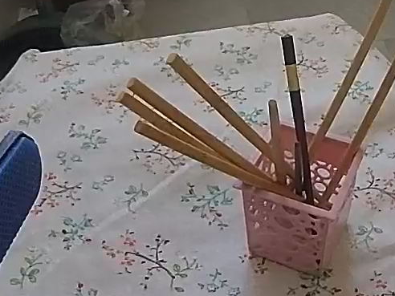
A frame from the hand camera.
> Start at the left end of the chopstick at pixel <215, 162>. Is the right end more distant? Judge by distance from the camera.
yes
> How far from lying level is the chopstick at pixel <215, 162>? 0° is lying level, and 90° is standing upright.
48°
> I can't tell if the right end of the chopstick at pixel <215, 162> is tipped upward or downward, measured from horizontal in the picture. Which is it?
downward
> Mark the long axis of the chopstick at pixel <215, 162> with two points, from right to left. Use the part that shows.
<298, 198> and <135, 124>
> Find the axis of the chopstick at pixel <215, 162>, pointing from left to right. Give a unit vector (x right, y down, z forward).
x=0.69, y=0.33, z=0.64
